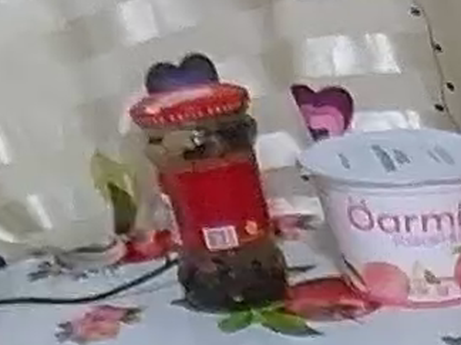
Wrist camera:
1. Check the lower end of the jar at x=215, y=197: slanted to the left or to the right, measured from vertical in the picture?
Right.
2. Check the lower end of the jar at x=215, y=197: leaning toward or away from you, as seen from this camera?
Away.
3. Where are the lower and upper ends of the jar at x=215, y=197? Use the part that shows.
x=245, y=308 and x=182, y=88
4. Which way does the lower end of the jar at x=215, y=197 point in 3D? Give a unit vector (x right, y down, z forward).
x=0.22, y=0.93, z=0.29
